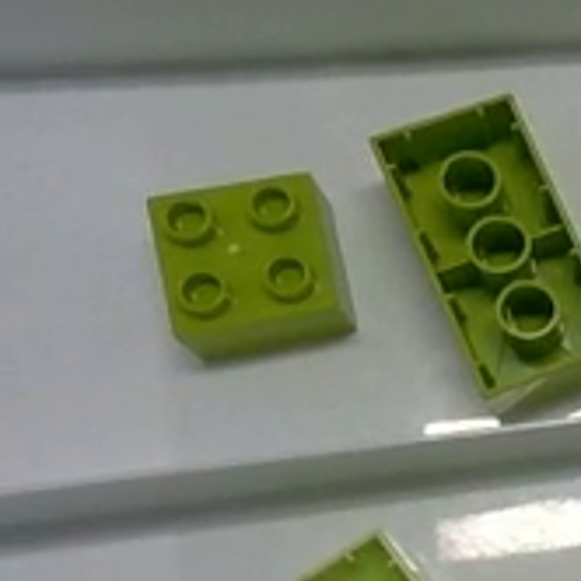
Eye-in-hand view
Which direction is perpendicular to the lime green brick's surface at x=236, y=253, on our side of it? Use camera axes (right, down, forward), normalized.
x=-0.22, y=-0.29, z=-0.93
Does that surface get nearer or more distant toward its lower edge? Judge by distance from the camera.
nearer
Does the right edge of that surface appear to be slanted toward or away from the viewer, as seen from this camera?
toward the viewer
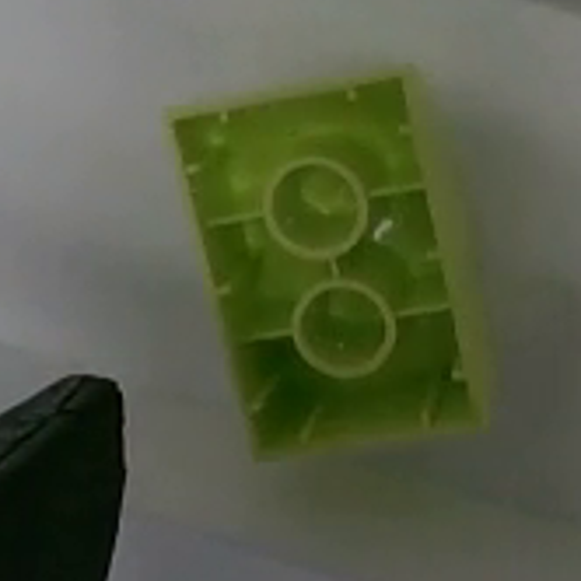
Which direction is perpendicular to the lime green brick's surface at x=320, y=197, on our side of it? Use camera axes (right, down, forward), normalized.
x=-0.17, y=0.32, z=-0.93
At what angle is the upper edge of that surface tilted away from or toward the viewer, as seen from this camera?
toward the viewer by 15 deg
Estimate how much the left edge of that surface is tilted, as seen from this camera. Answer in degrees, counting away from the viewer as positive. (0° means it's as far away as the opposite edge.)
9
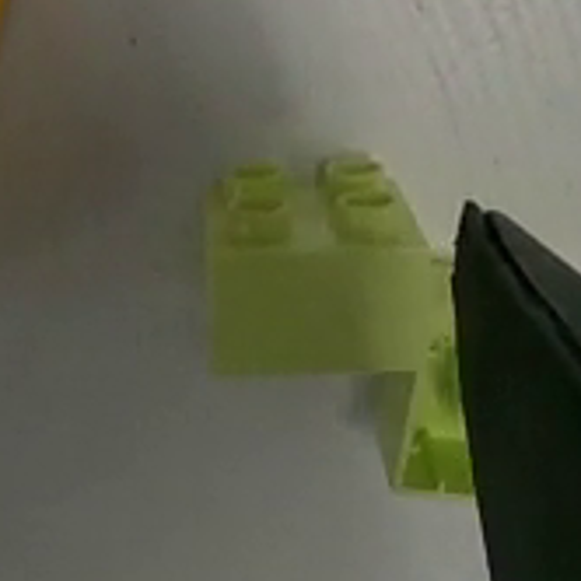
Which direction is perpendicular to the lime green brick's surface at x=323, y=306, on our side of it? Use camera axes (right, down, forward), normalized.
x=0.10, y=0.32, z=-0.94
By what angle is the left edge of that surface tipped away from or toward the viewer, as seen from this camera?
toward the viewer by 7 deg
